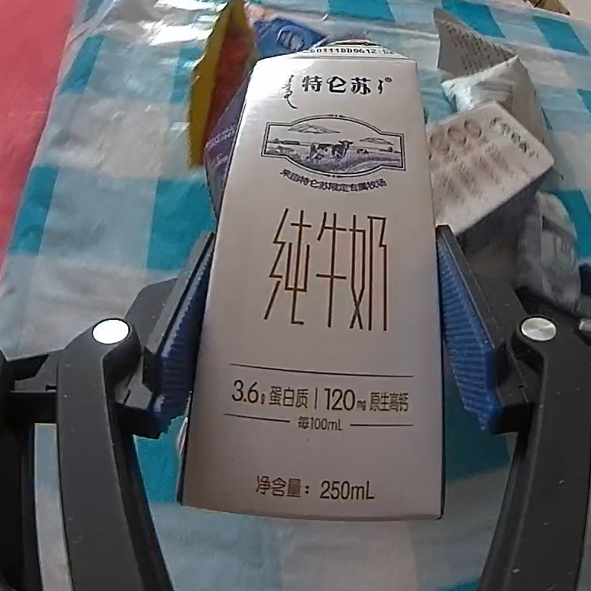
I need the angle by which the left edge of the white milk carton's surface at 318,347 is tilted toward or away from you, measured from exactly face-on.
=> Toward by 6°.
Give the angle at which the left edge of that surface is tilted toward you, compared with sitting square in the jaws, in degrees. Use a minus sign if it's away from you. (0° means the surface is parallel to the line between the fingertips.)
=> 6
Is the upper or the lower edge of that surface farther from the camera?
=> Upper.
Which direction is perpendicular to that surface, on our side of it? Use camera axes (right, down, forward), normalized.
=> x=0.06, y=-0.29, z=-0.96
